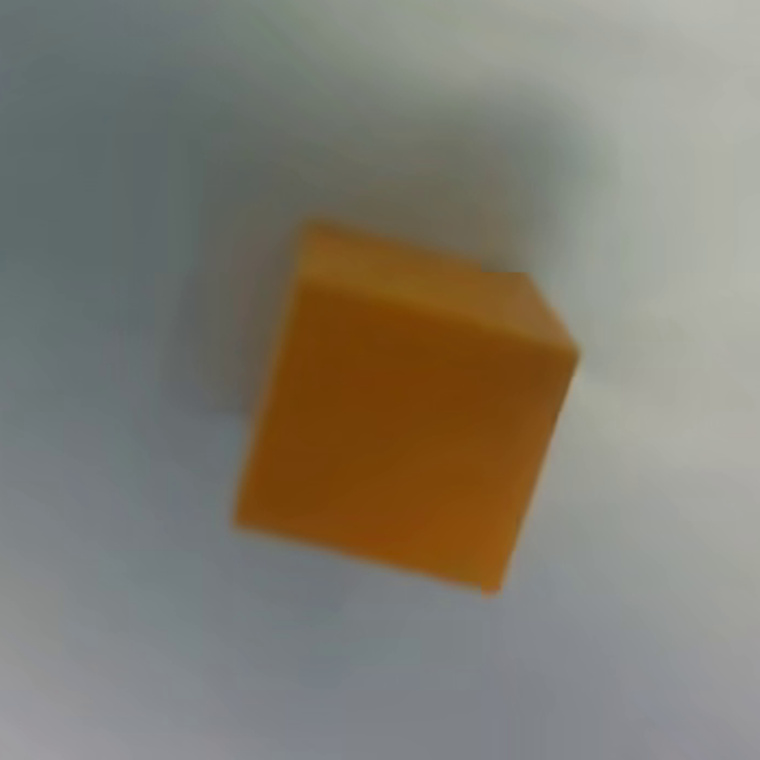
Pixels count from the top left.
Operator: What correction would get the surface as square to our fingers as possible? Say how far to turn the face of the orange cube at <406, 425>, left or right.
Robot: turn it 1 degree right
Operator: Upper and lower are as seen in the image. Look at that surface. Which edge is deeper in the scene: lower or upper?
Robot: lower
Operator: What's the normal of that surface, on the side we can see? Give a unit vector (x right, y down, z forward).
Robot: [0.01, 0.34, -0.94]
